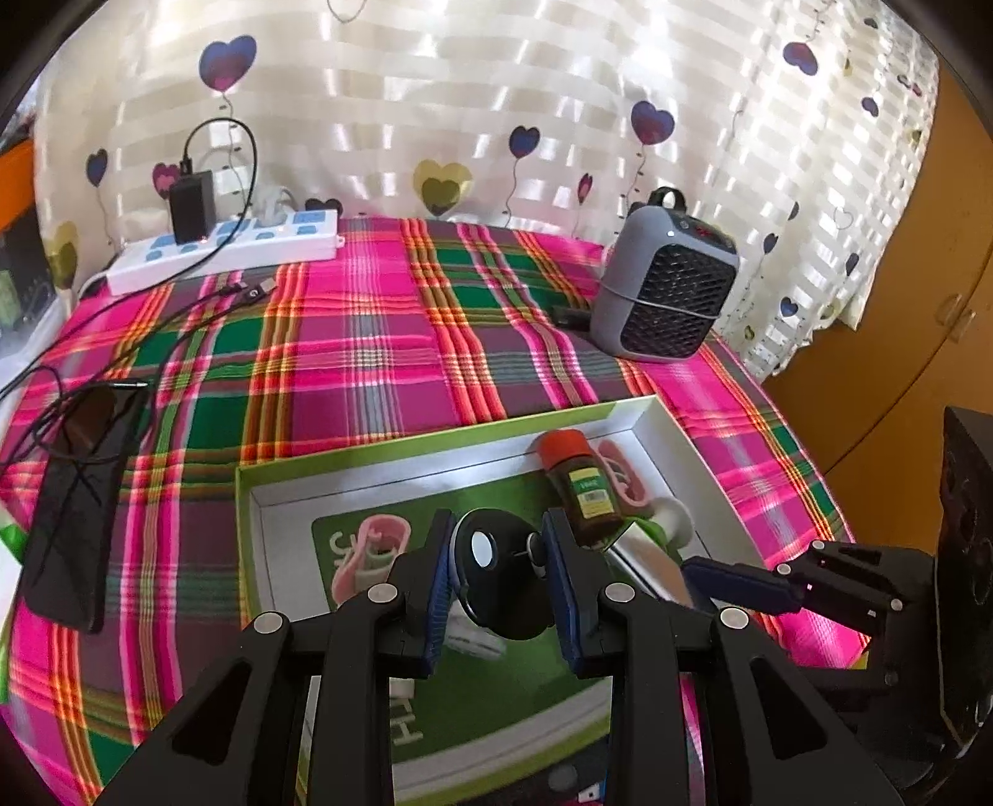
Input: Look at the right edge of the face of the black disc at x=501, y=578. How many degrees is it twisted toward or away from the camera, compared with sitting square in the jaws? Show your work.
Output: Normal (right, down, forward): [0.58, -0.40, -0.71]
Line between the fingertips: [1.00, 0.01, 0.02]
Result: 35 degrees away.
